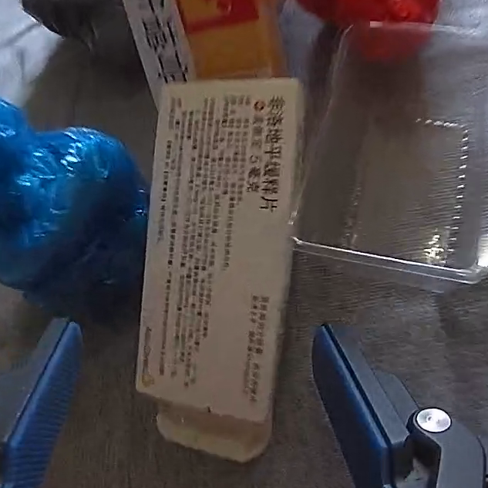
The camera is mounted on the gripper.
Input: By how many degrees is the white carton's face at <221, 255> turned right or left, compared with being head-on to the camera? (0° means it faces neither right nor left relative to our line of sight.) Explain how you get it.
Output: Normal (right, down, forward): x=-0.36, y=0.00, z=-0.93
Result: 24 degrees left
